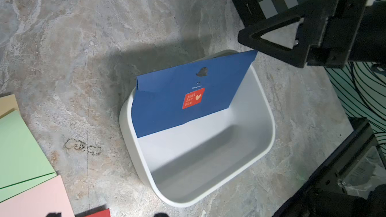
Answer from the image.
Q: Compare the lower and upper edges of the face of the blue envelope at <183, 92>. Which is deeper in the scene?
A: the lower edge
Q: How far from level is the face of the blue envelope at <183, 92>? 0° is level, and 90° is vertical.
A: 47 deg
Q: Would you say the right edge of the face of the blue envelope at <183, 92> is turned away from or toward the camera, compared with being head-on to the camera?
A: away from the camera
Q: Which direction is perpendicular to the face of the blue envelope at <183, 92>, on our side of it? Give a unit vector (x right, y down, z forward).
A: x=0.64, y=0.59, z=-0.49
